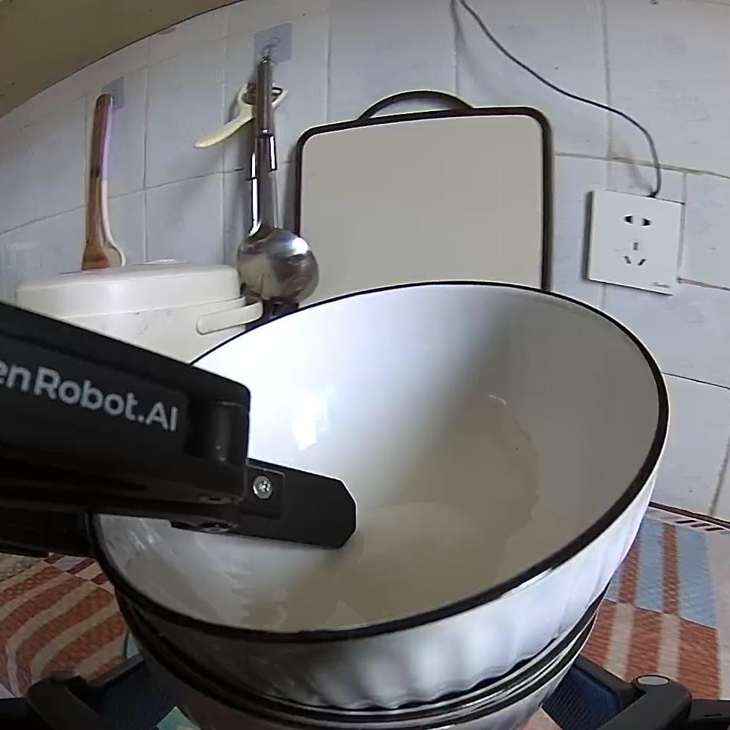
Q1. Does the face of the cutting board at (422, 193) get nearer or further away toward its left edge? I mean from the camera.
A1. Further away

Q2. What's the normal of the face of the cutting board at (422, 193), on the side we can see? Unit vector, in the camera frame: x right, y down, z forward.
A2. (-0.46, 0.08, -0.88)

